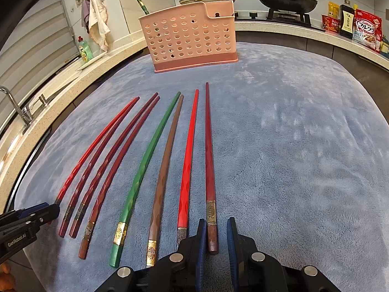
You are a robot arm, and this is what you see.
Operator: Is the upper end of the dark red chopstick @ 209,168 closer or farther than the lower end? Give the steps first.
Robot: Ends: upper 207,82; lower 213,254
Axis, lower to upper (right, down, forward): [0.03, -0.72, 0.69]
Result: Farther.
